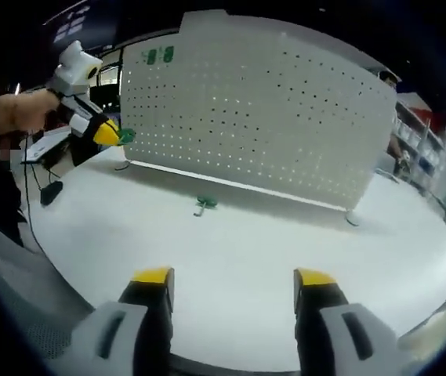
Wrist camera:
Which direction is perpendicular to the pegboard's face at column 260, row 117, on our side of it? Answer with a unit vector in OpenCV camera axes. x=-0.25, y=0.51, z=-0.82
